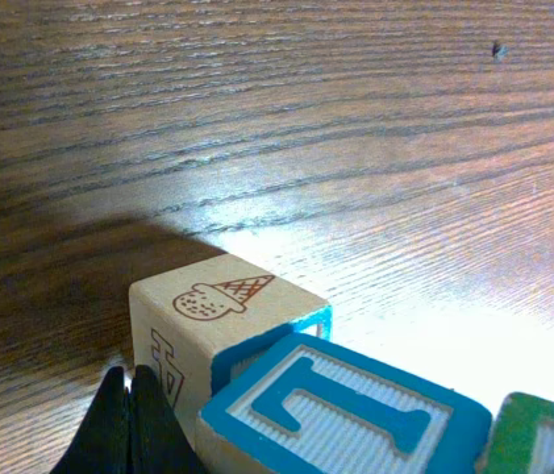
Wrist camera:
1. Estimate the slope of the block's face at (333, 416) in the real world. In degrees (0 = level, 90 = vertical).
86°
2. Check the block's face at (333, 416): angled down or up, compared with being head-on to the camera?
Up
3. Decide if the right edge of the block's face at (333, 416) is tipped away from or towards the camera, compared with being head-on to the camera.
Away
